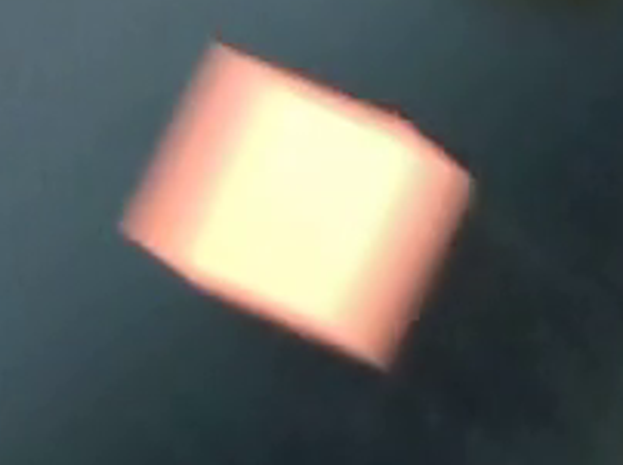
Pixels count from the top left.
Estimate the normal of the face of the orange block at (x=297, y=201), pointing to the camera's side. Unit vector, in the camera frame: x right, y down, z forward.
x=-0.17, y=-0.18, z=-0.97
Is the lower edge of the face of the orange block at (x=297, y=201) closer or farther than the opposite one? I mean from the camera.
closer
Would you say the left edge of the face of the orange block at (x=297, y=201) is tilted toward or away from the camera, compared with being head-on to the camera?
away
